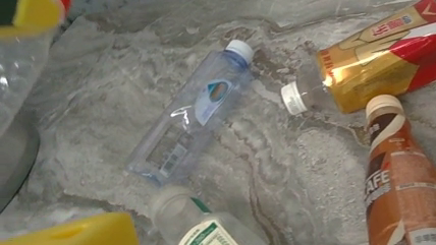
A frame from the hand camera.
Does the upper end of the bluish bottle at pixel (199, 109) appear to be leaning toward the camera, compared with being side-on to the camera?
Nope
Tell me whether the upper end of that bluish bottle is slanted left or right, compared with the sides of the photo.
Right
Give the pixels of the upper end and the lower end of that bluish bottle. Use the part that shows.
(245, 43) and (149, 181)
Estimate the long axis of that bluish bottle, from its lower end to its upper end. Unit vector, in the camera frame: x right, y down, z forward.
(0.49, -0.79, 0.36)
